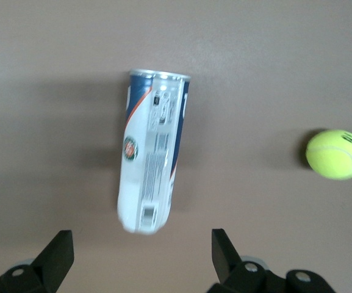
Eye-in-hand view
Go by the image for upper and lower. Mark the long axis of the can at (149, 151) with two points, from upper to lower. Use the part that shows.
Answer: (157, 71) and (142, 233)
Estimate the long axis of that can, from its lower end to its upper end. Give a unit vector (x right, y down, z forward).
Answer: (0.12, -0.95, -0.27)
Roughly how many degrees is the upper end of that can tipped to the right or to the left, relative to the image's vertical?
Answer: to the right by 5°
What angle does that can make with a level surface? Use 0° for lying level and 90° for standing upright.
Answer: 0°
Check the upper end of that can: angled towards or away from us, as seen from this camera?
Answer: towards us
